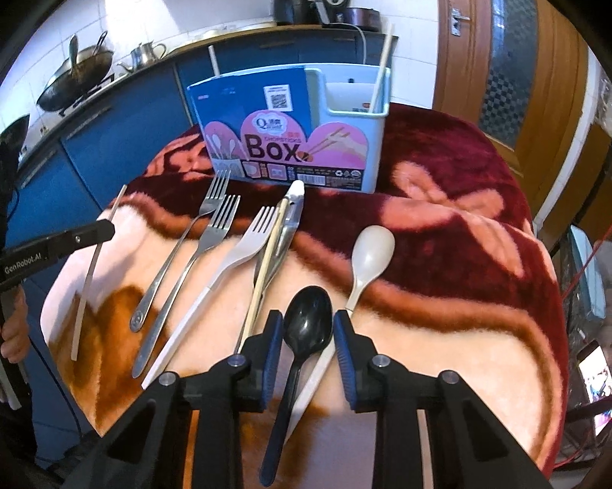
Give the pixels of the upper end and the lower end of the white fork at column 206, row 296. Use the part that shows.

column 278, row 208 and column 143, row 388

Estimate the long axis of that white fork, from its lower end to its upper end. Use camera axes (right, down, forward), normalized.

(0.49, -0.71, 0.51)

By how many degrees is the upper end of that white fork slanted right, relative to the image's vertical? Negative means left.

37

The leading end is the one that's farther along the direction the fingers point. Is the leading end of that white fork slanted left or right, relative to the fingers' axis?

right

